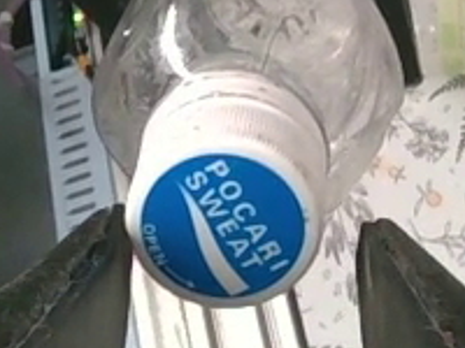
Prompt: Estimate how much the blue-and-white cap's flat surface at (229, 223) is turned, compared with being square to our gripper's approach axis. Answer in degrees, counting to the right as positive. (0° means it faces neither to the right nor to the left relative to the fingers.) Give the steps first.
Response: Normal (right, down, forward): [-0.08, 0.42, -0.90]
Fingers: [0.02, -0.80, 0.60]
Result: -3

